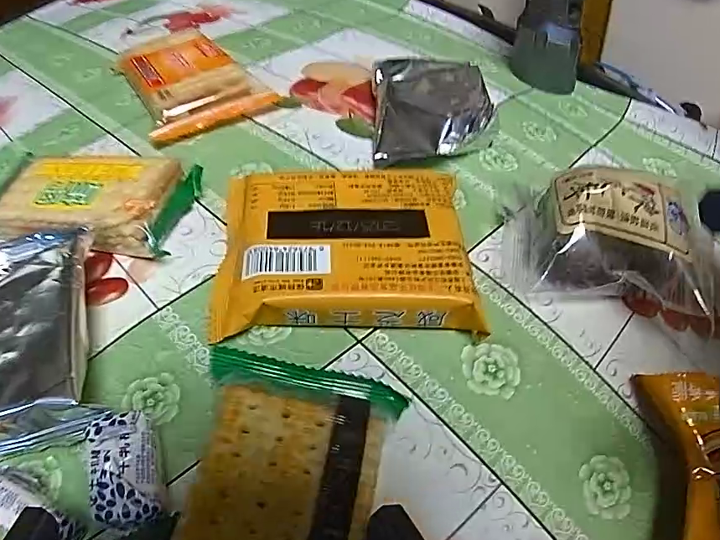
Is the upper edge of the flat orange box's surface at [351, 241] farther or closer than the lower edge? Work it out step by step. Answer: Normal (right, down, forward): (0.04, -0.67, -0.74)
Result: farther
